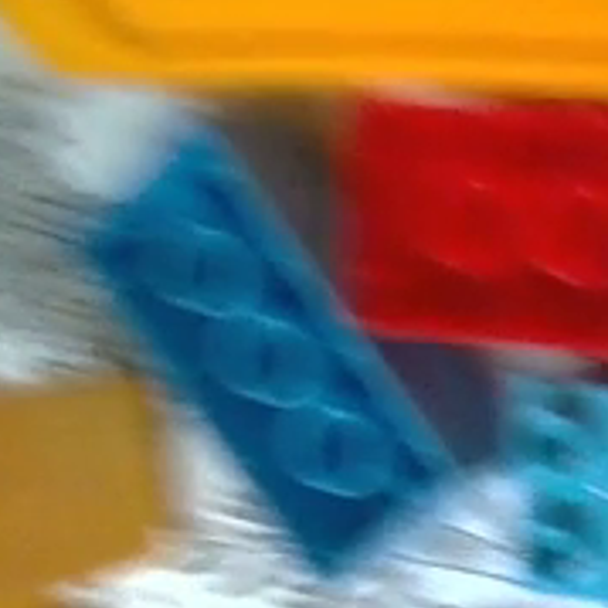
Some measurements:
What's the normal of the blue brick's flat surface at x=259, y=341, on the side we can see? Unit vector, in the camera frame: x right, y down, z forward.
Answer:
[-0.58, 0.09, -0.81]
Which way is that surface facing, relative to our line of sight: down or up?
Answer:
down
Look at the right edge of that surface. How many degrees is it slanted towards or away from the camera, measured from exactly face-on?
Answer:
37 degrees towards
